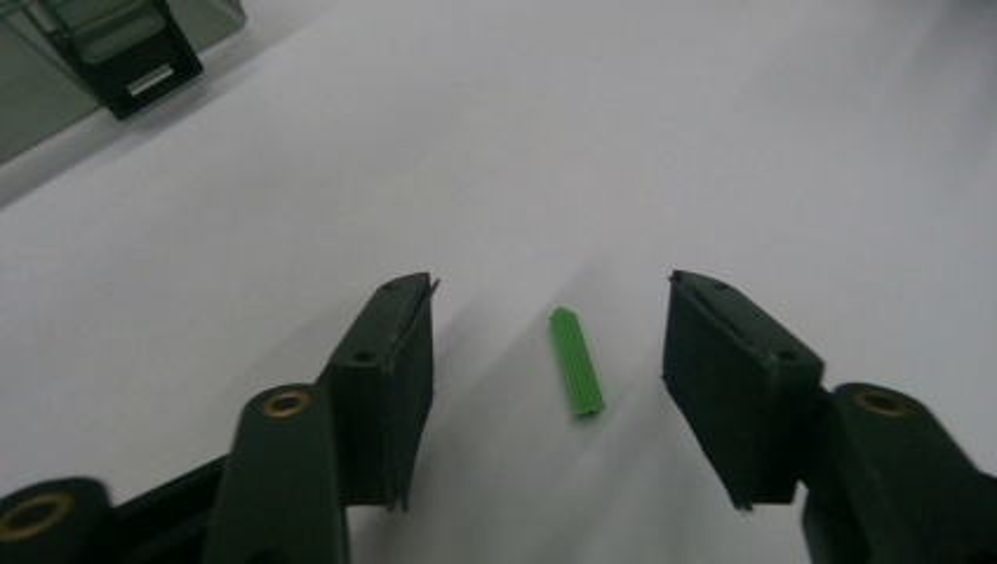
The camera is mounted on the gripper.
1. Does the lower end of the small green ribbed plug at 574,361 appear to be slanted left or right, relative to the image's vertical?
right
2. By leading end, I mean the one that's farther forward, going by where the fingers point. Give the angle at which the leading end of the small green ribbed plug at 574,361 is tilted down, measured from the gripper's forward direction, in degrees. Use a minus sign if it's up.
-42
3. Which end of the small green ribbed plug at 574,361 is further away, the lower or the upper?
the upper end
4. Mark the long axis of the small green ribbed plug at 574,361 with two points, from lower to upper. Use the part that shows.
591,415 and 558,308
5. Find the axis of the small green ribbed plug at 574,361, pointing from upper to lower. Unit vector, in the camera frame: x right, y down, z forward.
x=0.20, y=0.85, z=-0.49
